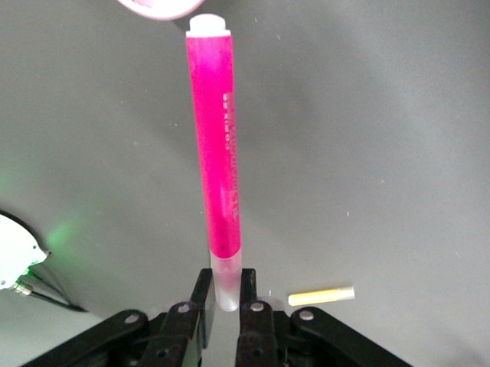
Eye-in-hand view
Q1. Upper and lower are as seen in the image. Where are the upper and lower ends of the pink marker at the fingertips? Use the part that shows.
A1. [206, 14] and [231, 310]

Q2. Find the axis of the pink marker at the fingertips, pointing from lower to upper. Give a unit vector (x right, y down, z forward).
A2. x=-0.02, y=-0.82, z=-0.57

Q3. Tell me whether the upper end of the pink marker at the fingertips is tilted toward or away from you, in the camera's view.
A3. toward

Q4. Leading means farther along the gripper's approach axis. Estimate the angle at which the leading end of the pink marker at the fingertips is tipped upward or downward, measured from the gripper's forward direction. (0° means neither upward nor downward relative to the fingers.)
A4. down by 60 degrees

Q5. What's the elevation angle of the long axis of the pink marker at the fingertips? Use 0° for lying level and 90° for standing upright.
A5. 5 degrees

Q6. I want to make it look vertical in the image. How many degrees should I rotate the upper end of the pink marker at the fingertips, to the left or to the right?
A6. turn it right by 5 degrees

